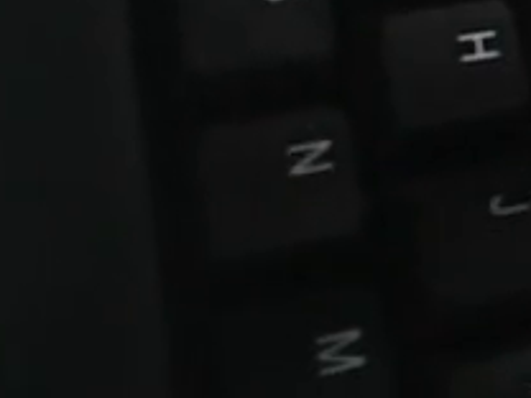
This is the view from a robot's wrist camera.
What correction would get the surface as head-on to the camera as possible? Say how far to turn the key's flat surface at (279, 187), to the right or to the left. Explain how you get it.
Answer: Normal (right, down, forward): (0.06, -0.20, -0.98)
Result: turn it 4 degrees left
